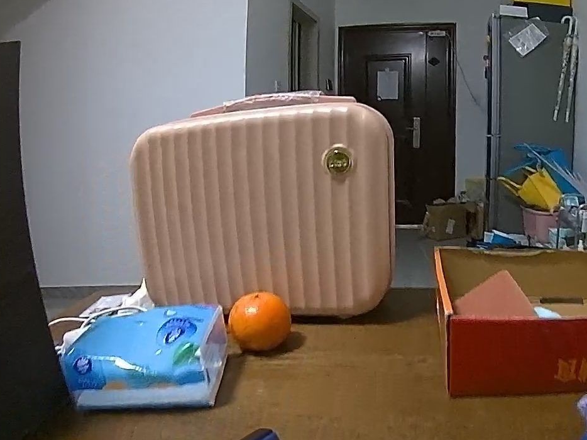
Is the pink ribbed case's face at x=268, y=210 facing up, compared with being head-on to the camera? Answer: no
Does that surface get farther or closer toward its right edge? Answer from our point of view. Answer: closer
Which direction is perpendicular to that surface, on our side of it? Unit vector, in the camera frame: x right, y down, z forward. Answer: x=-0.27, y=0.17, z=-0.95
